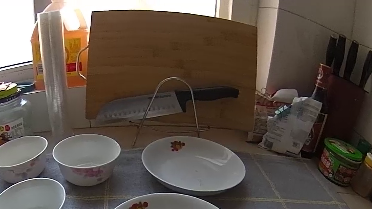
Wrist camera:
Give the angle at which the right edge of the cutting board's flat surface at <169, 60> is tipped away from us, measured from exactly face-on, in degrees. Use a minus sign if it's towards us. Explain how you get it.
Normal (right, down, forward): x=0.14, y=-0.06, z=-0.99
Result: 5

